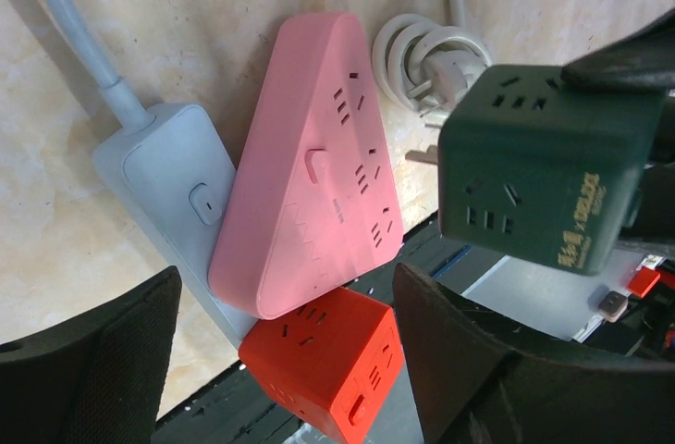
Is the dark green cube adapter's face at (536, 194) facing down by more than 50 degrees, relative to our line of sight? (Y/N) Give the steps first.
Normal (right, down, forward): (-0.55, 0.59, -0.59)
Result: N
